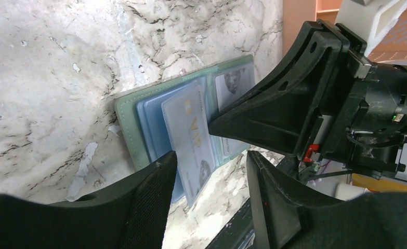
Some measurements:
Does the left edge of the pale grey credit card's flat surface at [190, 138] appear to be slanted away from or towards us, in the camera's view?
Towards us.
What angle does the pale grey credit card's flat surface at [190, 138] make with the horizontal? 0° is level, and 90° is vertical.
9 degrees.
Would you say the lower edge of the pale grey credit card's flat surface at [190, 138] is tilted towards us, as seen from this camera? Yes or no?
No.
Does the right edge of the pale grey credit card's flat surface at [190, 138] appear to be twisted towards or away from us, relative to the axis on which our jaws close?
Away from us.
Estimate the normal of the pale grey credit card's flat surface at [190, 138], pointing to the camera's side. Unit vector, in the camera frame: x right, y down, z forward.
x=0.79, y=0.08, z=-0.61
